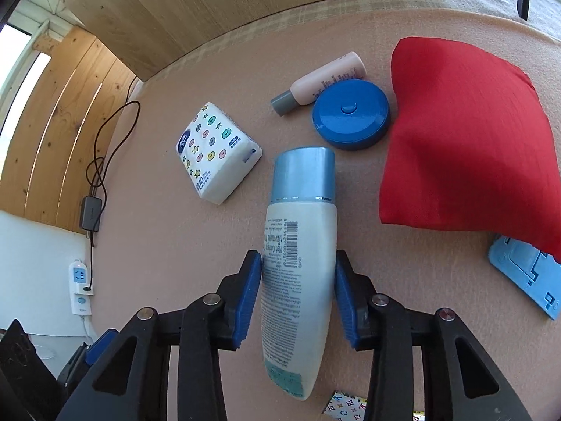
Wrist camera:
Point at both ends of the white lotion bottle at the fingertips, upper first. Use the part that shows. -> [308, 146] and [286, 398]
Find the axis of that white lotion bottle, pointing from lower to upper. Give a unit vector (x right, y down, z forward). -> x=0.09, y=-0.99, z=0.11
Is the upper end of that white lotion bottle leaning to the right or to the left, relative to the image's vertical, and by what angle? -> Right by 5°
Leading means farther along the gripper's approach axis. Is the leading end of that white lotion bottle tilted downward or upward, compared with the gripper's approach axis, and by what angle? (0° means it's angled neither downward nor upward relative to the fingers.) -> Up by 65°
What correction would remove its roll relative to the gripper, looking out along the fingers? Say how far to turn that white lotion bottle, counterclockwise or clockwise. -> Turn it CCW by 5°
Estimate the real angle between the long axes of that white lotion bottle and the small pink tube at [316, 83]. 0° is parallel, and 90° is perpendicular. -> 65°
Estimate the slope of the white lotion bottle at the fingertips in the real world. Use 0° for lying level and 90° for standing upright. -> 2°
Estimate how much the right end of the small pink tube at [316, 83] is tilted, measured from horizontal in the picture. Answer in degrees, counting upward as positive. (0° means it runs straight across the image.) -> 31
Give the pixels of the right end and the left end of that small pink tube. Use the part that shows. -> [360, 58] and [274, 110]
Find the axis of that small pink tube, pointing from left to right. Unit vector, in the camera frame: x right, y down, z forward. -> x=0.79, y=-0.40, z=-0.47
